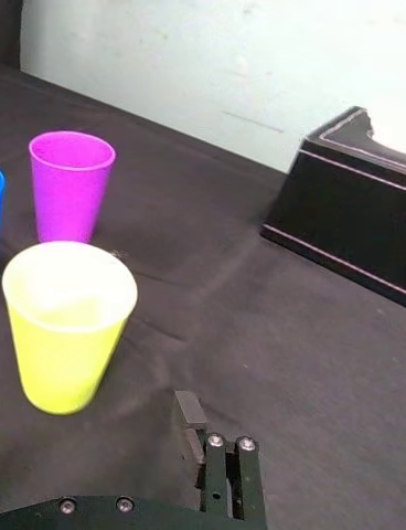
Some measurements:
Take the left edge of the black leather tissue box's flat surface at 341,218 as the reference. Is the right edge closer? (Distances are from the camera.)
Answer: yes
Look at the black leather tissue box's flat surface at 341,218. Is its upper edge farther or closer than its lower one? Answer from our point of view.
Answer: closer
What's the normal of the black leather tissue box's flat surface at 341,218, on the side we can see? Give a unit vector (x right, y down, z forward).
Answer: [-0.50, 0.43, -0.75]
